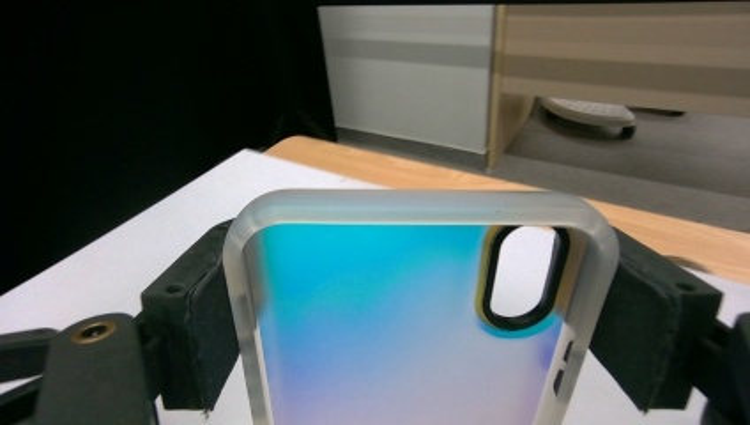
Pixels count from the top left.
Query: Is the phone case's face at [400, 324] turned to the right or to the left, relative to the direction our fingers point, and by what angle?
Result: right by 3°
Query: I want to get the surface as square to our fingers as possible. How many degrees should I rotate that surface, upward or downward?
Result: turn it up by 6°
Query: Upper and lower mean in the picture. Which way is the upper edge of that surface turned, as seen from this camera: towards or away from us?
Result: towards
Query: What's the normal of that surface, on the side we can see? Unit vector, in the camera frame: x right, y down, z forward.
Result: x=0.05, y=0.40, z=-0.91
